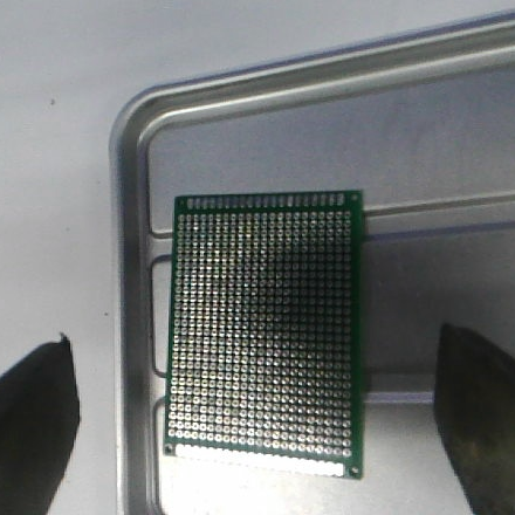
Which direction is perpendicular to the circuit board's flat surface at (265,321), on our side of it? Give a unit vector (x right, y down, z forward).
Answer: [-0.30, -0.08, -0.95]
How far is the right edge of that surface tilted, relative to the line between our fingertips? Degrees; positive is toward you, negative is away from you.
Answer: 18
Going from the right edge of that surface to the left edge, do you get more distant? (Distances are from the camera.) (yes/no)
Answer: yes
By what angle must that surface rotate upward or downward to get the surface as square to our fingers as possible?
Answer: turn it down by 29 deg
